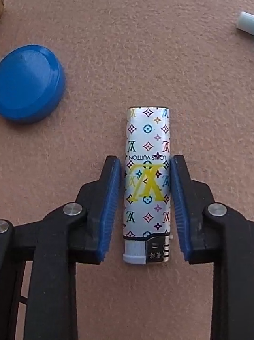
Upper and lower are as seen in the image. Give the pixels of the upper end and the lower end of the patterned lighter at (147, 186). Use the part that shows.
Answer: (148, 107) and (145, 264)
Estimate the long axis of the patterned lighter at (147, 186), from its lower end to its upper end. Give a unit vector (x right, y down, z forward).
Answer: x=0.04, y=-1.00, z=0.09
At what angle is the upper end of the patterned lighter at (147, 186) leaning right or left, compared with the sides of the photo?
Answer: 1 degree right
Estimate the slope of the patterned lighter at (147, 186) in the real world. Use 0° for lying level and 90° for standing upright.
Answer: 0 degrees
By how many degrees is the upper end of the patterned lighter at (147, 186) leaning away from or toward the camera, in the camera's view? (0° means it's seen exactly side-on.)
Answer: 1 degree away
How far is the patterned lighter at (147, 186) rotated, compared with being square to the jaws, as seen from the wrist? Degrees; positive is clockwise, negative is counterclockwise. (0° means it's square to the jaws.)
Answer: 1
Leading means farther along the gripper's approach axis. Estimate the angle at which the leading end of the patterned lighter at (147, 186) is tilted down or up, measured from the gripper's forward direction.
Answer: 54 degrees up
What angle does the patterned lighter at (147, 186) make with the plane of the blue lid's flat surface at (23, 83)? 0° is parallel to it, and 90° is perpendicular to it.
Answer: 1 degree
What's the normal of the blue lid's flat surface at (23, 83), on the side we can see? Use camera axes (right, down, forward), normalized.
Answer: x=-0.06, y=-0.08, z=-1.00
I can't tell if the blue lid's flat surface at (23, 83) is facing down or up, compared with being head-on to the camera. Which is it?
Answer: up
